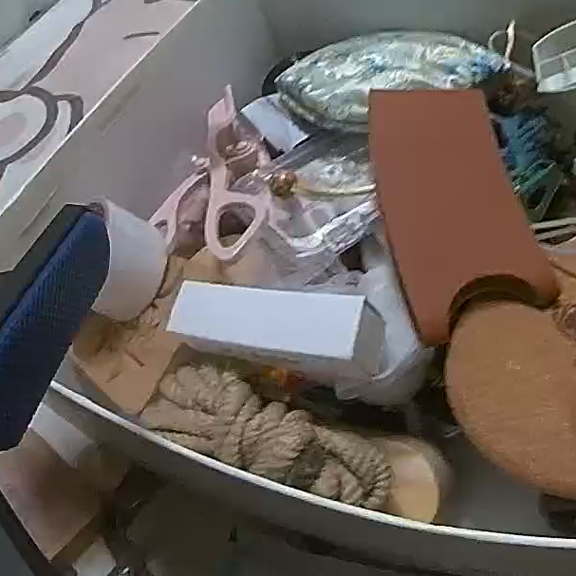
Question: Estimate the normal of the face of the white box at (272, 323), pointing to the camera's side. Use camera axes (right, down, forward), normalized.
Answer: (-0.47, -0.40, -0.78)

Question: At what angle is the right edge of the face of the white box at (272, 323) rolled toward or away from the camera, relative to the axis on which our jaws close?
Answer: Toward by 23°

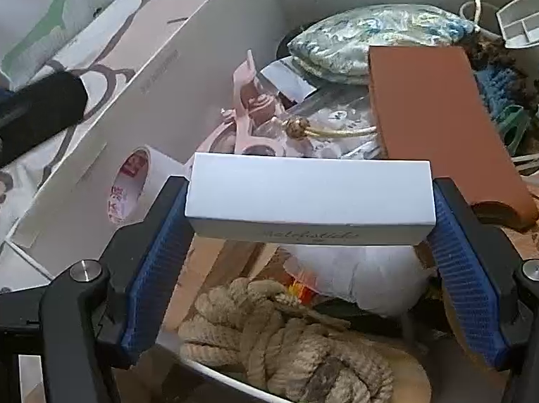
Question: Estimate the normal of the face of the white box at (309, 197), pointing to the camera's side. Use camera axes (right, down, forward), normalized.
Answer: (-0.01, -0.36, -0.93)

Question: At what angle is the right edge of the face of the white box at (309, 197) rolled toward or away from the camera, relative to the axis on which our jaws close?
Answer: Away by 4°

